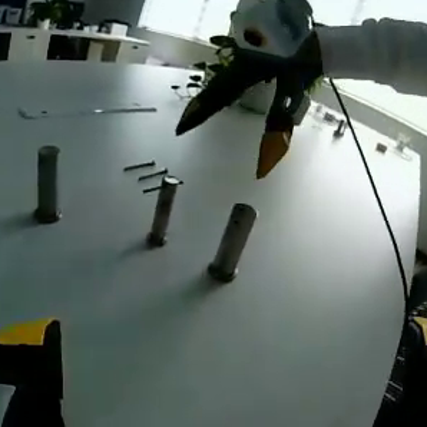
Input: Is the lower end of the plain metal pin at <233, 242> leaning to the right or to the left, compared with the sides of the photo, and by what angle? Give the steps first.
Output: Ends: lower <218, 279>; upper <247, 204>
Result: 21° left.
